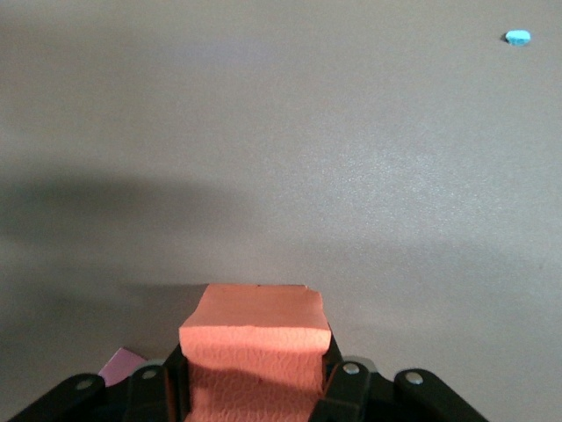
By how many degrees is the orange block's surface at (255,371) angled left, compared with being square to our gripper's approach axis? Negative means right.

0

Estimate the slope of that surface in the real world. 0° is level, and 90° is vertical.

5°

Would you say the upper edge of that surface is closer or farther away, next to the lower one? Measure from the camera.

closer

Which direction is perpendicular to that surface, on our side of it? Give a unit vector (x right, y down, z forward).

[0.00, 0.10, -0.99]

